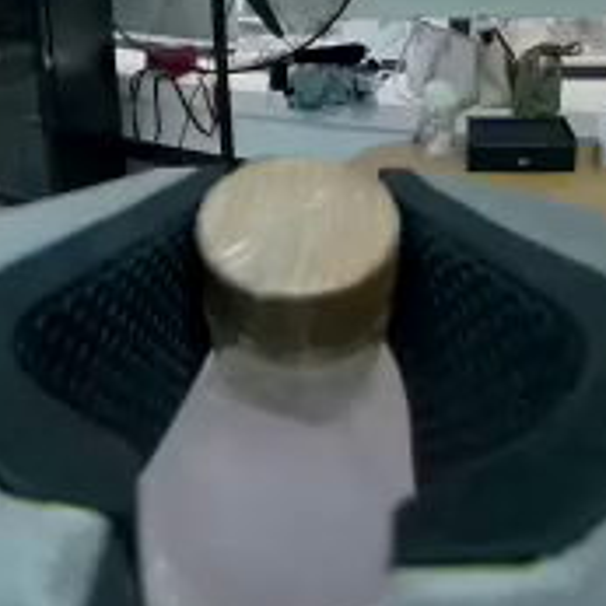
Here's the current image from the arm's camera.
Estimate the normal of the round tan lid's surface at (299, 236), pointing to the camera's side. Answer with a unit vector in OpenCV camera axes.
x=-0.04, y=-0.29, z=-0.96

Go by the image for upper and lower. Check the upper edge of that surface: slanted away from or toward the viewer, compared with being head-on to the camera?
Away

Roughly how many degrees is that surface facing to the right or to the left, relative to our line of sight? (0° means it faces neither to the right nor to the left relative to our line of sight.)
Left by 3 deg

